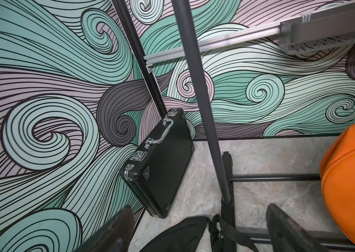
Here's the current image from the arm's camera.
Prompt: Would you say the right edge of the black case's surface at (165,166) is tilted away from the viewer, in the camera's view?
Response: yes

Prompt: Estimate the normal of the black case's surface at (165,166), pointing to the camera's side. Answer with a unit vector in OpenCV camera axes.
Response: (0.87, 0.02, -0.49)

